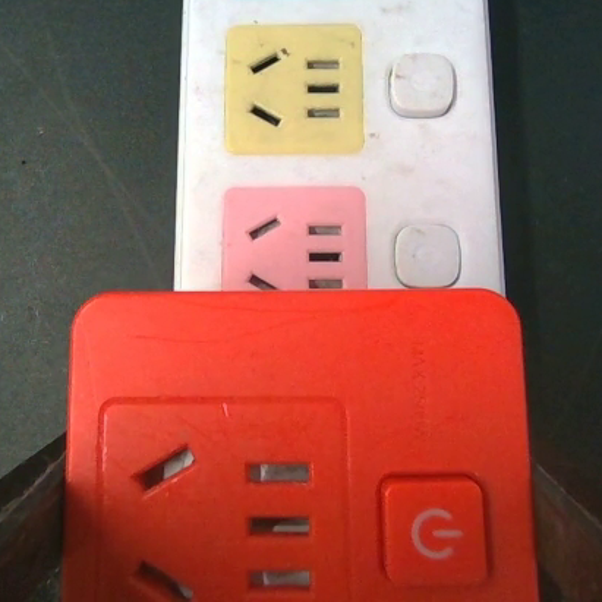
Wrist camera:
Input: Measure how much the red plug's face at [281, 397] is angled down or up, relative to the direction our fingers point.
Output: up by 36 degrees
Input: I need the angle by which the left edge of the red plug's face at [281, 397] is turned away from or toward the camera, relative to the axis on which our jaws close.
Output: away by 1 degree
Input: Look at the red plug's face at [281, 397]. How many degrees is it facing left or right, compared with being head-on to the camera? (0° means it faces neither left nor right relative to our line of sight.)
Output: left by 2 degrees
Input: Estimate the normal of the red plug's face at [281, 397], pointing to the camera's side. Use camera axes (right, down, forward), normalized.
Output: [-0.01, -0.08, -1.00]
